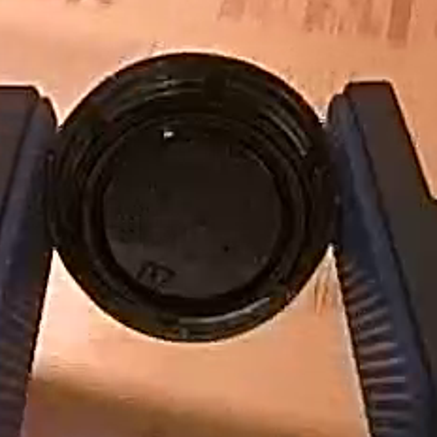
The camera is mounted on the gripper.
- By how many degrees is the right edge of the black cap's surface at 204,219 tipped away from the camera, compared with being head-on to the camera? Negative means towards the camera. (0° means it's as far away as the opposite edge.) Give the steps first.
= Normal (right, down, forward): (-0.10, 0.15, -0.98)
Result: -6
